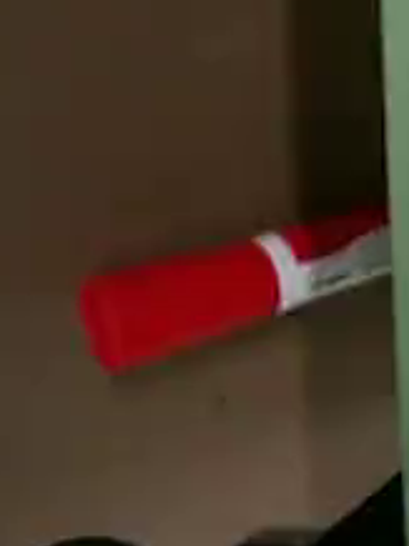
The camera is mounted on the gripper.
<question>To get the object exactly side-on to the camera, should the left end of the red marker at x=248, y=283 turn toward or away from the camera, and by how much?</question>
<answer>Turn it 26° away from the camera</answer>
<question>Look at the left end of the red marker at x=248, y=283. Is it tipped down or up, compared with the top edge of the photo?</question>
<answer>Down</answer>
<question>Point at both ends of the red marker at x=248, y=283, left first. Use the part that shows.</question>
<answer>x=87, y=333 and x=394, y=237</answer>
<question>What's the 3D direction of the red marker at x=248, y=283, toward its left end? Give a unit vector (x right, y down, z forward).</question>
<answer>x=-0.88, y=0.26, z=-0.40</answer>
